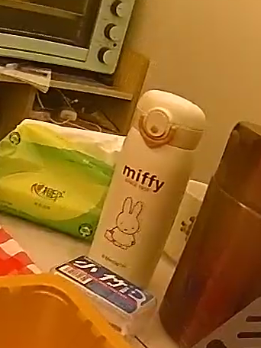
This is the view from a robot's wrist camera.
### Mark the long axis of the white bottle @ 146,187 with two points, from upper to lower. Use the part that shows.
176,93 and 115,281

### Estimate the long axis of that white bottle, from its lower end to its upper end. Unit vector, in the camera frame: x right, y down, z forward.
x=0.30, y=-0.92, z=-0.26

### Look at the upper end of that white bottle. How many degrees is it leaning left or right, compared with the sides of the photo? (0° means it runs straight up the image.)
18° right

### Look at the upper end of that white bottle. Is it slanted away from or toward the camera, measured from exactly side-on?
toward the camera

